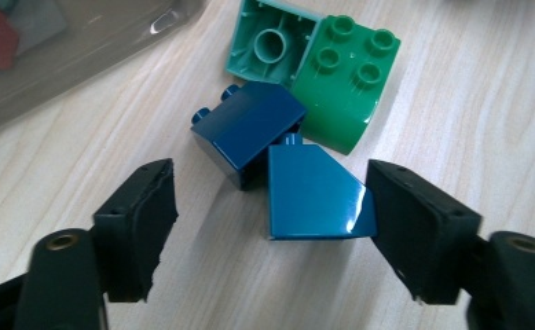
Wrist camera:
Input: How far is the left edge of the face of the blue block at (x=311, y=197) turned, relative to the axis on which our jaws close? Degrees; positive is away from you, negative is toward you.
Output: 1
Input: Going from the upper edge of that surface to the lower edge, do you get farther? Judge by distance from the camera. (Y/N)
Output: N
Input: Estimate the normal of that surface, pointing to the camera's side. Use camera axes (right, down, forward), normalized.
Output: [0.07, -0.28, -0.96]
